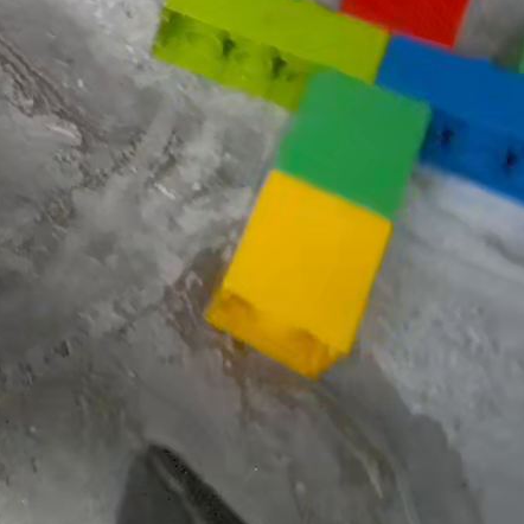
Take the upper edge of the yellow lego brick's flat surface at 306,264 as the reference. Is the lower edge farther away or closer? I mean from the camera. closer
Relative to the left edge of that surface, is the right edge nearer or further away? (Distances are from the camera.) further away
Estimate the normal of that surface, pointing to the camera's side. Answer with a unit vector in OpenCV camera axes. [0.21, -0.33, -0.92]
